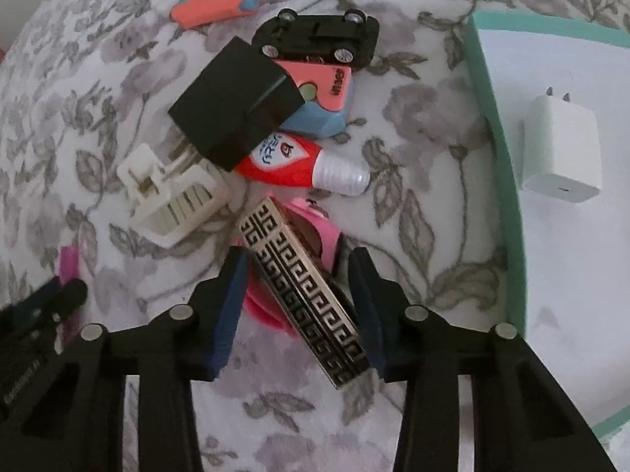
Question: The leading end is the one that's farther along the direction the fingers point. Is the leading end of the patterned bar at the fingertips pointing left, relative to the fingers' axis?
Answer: yes

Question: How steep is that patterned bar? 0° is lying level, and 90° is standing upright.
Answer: 5°

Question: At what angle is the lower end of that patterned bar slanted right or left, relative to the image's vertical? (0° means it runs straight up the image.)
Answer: right by 31°

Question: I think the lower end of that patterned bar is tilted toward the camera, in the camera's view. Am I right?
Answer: yes

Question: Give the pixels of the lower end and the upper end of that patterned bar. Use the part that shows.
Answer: (355,378) and (252,205)

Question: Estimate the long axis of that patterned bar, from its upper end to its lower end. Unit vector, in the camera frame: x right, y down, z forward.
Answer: [0.51, 0.81, -0.29]

